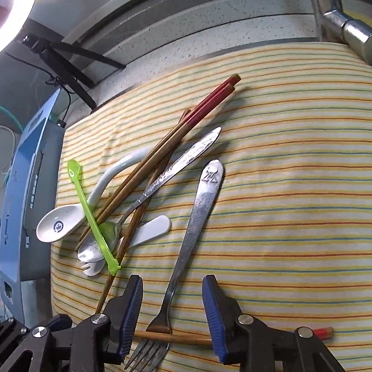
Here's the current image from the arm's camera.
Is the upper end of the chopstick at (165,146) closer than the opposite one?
Yes
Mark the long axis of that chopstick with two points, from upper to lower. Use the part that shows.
(240,77) and (98,223)
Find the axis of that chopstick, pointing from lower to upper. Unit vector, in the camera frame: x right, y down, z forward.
(0.71, -0.67, -0.23)
